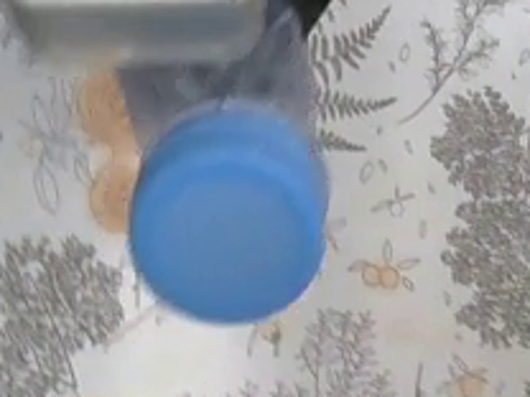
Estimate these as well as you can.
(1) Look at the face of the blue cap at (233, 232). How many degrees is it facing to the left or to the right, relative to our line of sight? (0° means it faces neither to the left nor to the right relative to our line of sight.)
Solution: 2 degrees to the left
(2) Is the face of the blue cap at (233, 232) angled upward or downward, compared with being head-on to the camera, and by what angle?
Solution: 21 degrees downward
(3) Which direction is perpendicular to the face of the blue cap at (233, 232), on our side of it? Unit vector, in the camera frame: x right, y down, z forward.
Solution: [-0.01, 0.33, -0.94]
